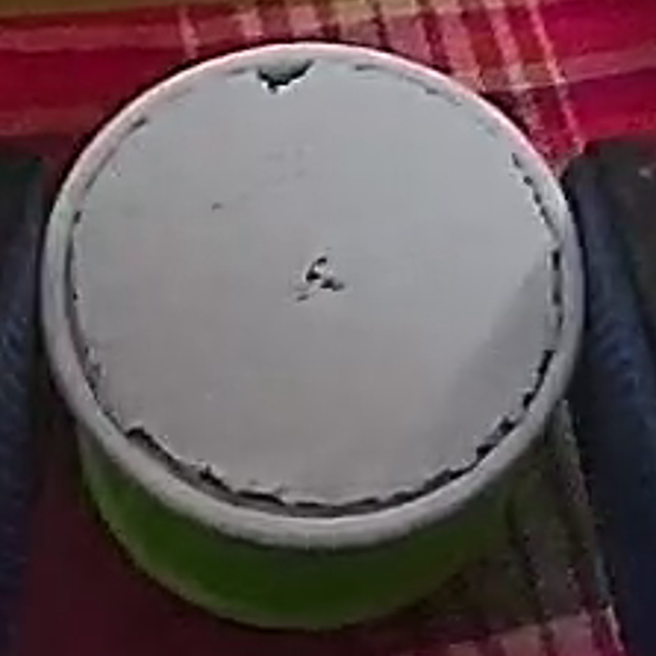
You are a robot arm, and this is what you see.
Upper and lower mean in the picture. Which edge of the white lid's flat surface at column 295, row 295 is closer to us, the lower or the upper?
lower
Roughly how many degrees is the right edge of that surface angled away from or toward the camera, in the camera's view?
6 deg away
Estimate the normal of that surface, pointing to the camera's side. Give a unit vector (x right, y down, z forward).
x=0.11, y=-0.34, z=-0.93
